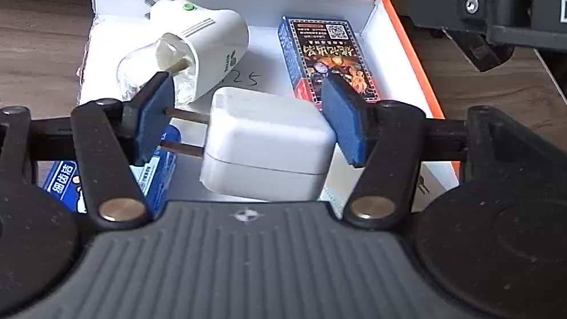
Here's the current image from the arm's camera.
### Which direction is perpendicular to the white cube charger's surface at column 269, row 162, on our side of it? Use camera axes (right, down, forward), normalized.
x=0.01, y=0.49, z=-0.87

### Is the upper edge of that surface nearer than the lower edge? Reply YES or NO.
YES

